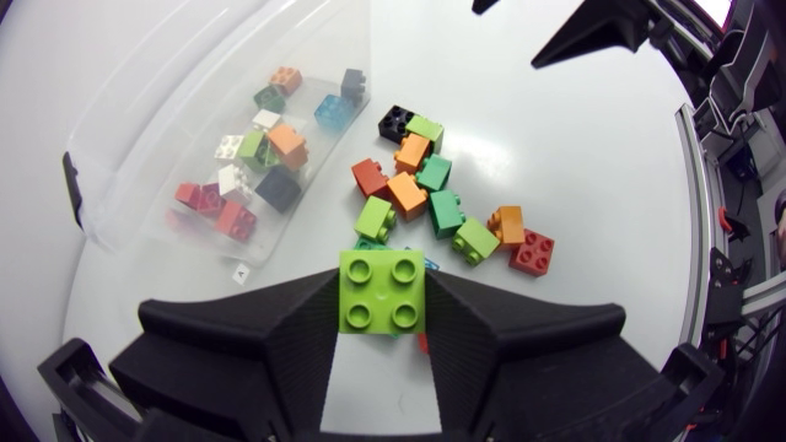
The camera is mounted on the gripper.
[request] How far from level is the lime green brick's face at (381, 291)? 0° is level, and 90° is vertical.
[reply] 7 deg
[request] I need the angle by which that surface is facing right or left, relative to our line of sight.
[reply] 1 deg right
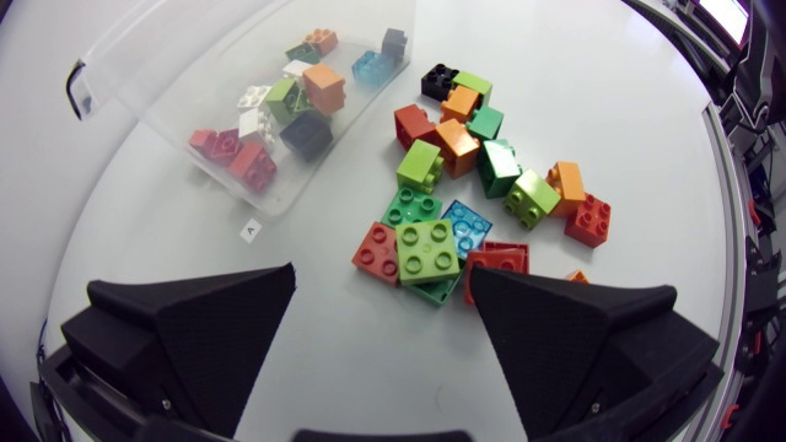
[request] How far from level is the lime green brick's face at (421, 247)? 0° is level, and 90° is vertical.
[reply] 1 deg
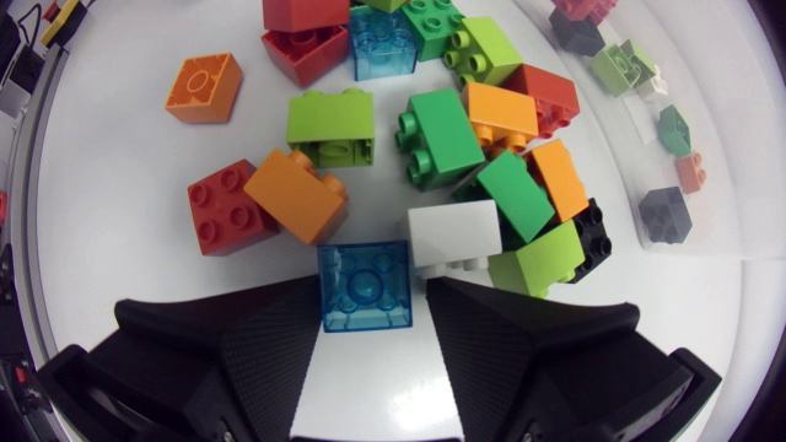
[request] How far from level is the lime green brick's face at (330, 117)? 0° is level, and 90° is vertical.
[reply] 1 deg
